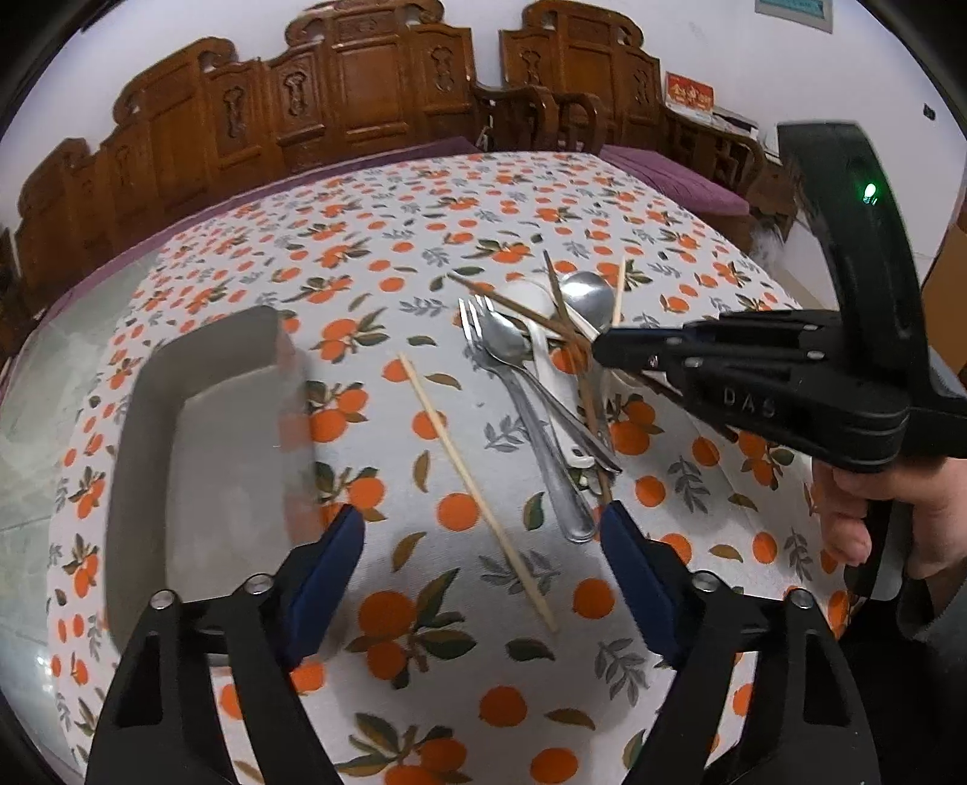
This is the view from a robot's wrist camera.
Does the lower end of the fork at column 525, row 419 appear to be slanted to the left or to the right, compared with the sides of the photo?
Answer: To the right.
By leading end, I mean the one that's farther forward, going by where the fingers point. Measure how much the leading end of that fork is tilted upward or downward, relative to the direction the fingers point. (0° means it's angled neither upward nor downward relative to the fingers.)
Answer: Upward by 39 degrees.
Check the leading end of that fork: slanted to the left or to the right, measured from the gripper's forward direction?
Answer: To the left.
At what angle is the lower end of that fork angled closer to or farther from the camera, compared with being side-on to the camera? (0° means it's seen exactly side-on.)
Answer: Closer to the camera by 32 degrees.
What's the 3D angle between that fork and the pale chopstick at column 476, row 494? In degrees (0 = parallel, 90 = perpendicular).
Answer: 5 degrees.
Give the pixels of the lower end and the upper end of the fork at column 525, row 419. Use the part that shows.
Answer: column 592, row 538 and column 455, row 301
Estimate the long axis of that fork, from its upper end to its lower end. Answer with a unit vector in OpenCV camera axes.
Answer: (0.39, 0.73, -0.57)
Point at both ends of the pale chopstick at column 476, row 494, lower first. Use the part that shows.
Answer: column 557, row 631 and column 399, row 353
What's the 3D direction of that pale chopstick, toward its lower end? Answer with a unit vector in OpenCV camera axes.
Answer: (0.47, 0.70, -0.55)
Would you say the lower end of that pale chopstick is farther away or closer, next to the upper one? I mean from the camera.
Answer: Closer.
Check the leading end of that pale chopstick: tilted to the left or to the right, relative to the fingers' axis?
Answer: To the left.
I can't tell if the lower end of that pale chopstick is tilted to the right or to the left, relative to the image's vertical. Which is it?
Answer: To the right.
